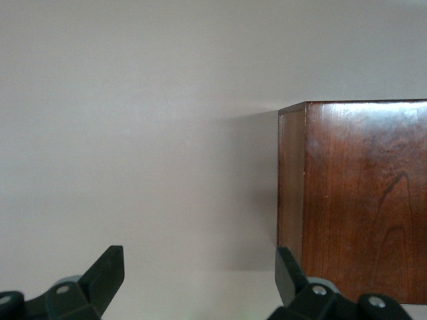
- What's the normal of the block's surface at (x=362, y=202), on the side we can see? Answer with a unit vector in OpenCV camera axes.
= x=-0.05, y=0.12, z=-0.99
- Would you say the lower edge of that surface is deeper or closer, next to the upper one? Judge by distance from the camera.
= Deeper.
